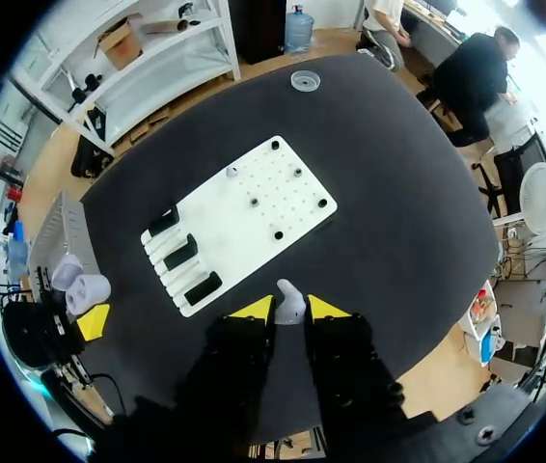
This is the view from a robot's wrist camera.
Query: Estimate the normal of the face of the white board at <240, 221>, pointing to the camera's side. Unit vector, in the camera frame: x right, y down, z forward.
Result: (-0.03, -0.13, -0.99)
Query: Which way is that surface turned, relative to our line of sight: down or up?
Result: Up.
